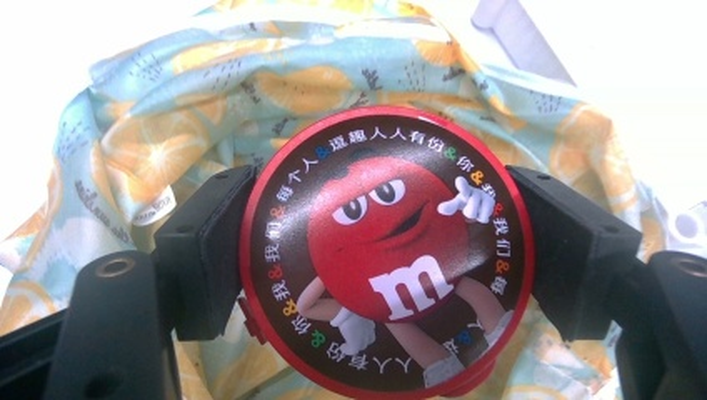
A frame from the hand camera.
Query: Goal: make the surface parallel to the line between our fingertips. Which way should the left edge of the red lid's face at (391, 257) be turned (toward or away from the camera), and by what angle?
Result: 0 deg.
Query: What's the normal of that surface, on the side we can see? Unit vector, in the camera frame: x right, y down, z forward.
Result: x=0.00, y=-0.12, z=-0.99
